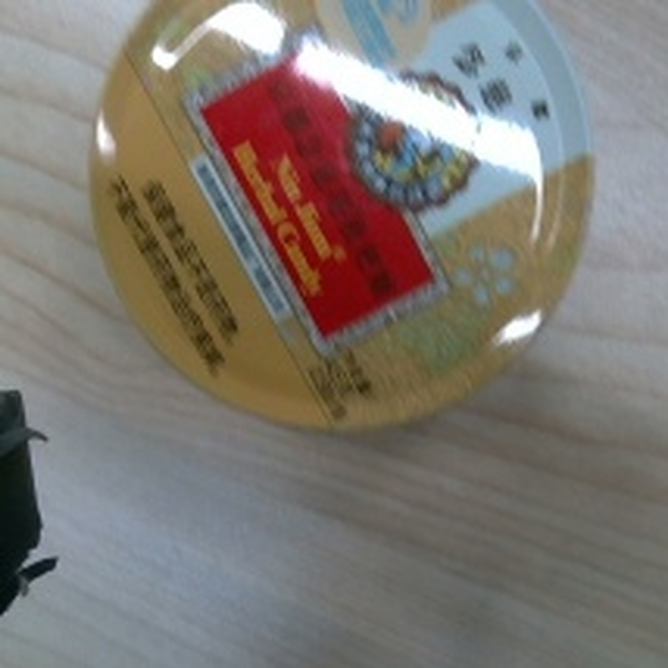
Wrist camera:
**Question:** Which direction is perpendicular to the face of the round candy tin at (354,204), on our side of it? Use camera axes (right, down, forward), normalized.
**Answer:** (0.02, 0.13, -0.99)

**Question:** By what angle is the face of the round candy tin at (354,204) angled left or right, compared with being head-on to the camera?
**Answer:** right by 3 deg

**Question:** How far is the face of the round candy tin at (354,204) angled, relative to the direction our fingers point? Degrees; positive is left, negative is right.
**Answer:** 1

